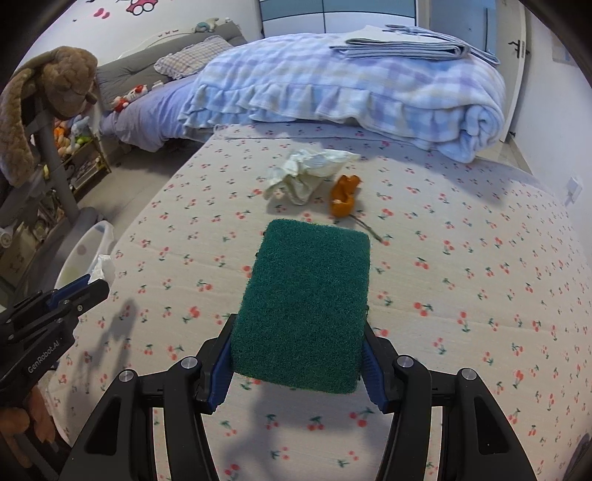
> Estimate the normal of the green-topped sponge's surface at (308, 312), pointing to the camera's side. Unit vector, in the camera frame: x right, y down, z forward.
[-0.03, -0.58, -0.82]
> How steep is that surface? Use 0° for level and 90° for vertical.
5°
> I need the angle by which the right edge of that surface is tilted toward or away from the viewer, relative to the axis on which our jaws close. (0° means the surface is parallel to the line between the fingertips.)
Toward by 2°
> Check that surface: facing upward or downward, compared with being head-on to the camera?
Up
